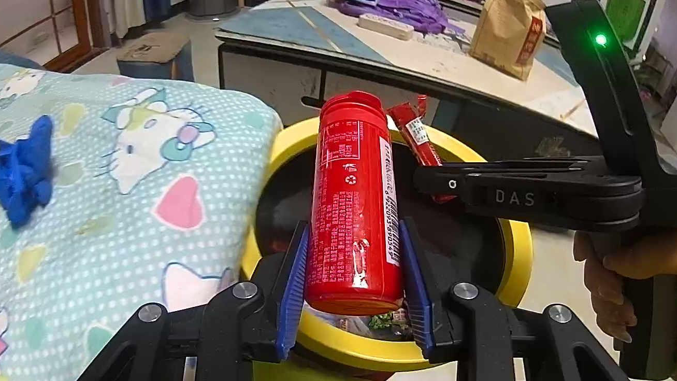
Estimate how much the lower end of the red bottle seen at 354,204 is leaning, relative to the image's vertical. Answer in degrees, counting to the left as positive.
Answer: 0
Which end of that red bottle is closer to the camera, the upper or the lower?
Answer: lower
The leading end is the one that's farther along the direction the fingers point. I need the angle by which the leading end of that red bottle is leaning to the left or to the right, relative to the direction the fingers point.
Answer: 1 deg right
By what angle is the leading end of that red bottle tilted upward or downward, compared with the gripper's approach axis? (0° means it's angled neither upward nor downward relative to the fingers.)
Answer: 36 deg up
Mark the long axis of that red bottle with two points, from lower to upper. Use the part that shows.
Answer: 353,316 and 354,90
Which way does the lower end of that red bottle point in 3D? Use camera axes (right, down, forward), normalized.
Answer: [-0.03, 0.84, -0.54]
